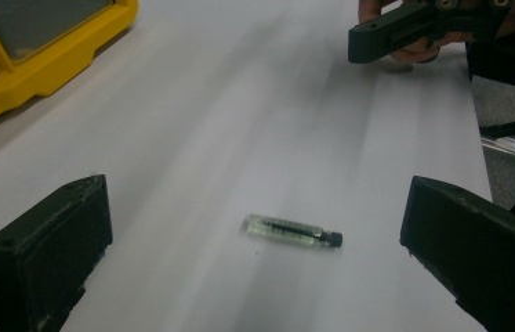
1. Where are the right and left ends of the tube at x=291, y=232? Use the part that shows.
x=341, y=242 and x=244, y=222
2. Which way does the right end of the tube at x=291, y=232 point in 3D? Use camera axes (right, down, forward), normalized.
[0.98, 0.19, -0.01]
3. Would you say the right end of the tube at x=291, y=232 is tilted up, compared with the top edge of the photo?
no
